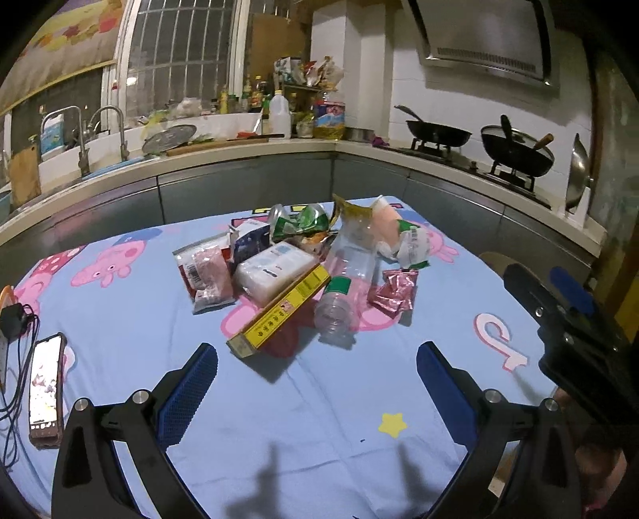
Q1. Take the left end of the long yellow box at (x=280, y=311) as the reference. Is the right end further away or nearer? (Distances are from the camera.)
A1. Further away.

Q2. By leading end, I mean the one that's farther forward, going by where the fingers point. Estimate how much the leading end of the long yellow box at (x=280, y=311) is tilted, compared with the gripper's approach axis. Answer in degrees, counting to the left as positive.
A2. -37

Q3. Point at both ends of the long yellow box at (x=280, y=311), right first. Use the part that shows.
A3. (x=325, y=268) and (x=234, y=354)

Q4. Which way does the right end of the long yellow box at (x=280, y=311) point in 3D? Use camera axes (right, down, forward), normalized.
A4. (0.55, -0.48, 0.68)

